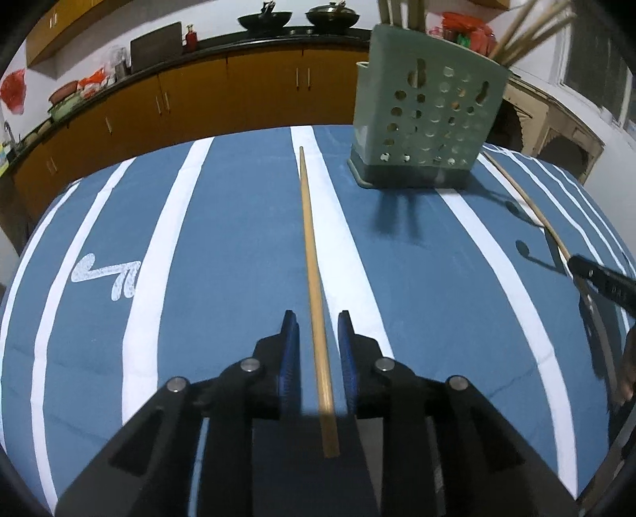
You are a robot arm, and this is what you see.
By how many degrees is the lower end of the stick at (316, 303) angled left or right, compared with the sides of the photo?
6° right
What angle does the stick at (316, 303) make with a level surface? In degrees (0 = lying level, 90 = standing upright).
0°
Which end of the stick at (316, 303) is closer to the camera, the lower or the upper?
lower
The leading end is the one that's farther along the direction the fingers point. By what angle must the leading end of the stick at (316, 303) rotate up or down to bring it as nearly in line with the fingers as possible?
turn it 37° down
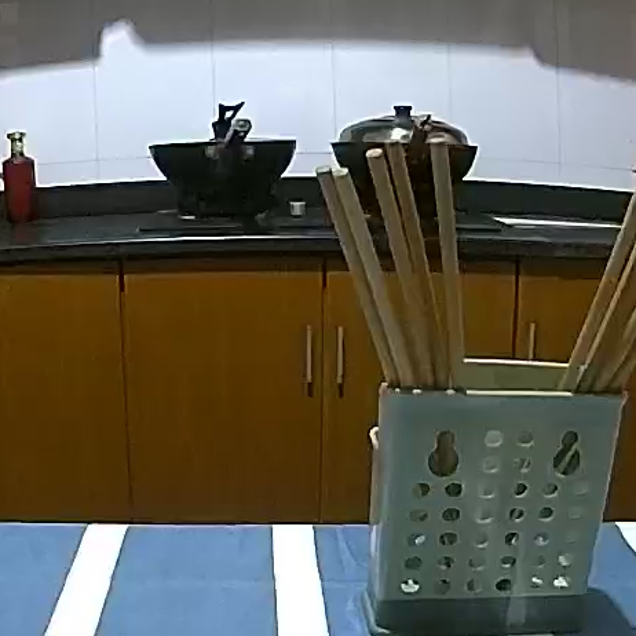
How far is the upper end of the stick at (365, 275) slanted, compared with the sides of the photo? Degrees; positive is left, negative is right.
17
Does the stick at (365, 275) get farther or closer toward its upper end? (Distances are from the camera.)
closer
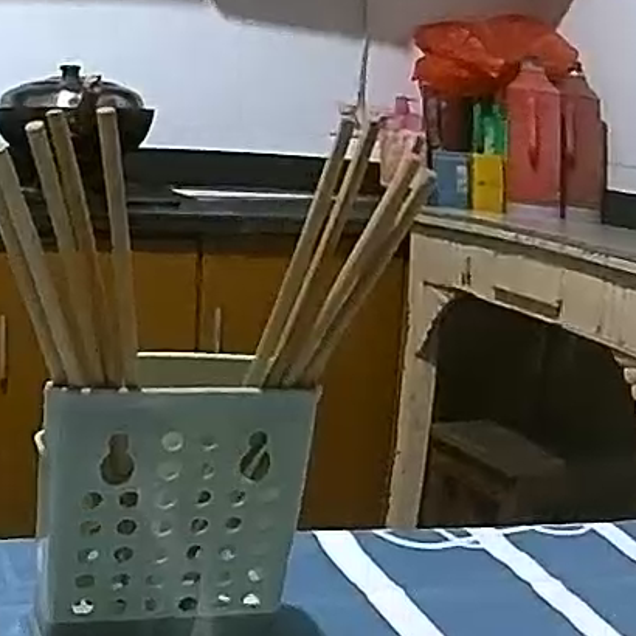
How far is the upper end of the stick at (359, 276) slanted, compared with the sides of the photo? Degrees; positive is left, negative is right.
-30
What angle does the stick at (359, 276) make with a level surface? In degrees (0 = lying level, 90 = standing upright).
62°
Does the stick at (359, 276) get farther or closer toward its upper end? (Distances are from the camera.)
closer
